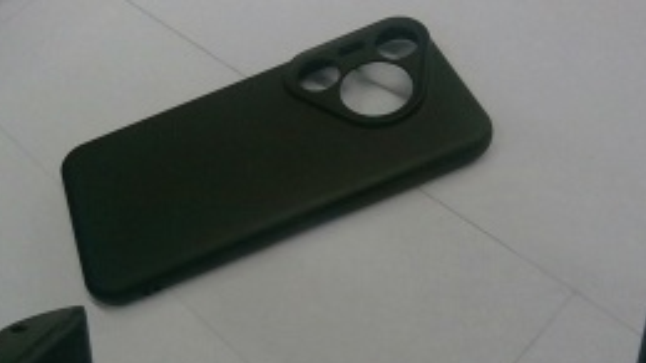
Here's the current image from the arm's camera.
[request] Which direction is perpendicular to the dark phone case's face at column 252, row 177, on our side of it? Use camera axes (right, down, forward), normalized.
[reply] x=-0.11, y=-0.56, z=-0.82
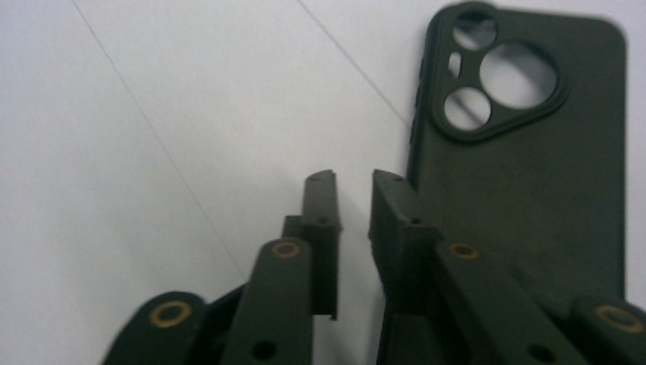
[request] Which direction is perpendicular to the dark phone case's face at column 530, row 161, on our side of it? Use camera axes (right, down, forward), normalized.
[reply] x=-0.05, y=-0.22, z=-0.98
